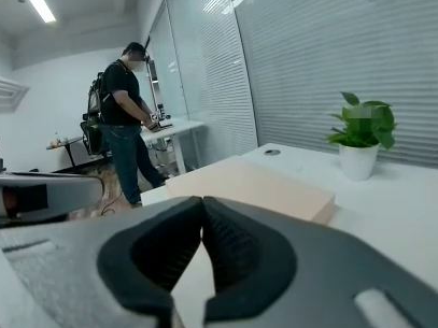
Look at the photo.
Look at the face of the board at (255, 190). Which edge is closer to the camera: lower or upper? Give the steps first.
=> Normal (right, down, forward): [-0.15, -0.90, -0.41]
Result: Lower.
